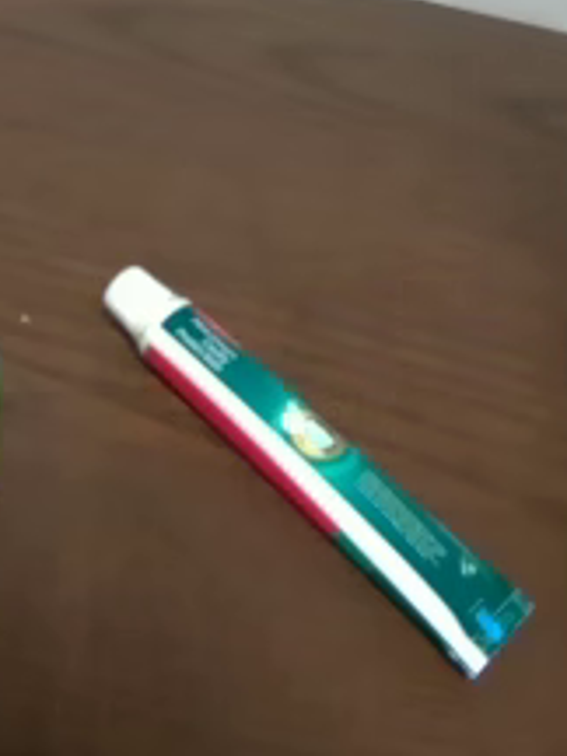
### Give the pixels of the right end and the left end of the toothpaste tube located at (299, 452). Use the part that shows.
(506, 642) and (113, 281)

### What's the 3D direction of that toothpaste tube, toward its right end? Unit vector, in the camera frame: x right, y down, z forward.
[0.73, 0.63, -0.26]

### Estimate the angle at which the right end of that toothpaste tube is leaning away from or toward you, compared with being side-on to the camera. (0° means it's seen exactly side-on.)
13° toward

